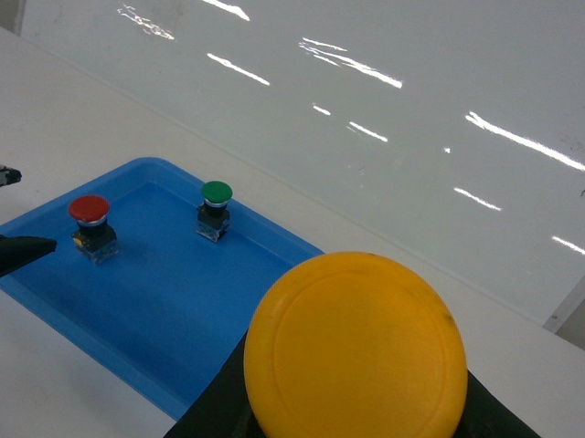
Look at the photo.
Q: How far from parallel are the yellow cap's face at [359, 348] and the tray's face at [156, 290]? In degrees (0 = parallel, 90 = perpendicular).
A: 29°
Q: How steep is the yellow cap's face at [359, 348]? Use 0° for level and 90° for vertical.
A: 29°
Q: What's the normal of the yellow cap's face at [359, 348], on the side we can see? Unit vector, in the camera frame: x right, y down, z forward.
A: (-0.02, -0.40, -0.92)
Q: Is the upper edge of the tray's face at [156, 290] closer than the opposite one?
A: no
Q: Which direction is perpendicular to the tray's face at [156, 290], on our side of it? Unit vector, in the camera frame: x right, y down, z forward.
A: (0.25, -0.72, -0.64)
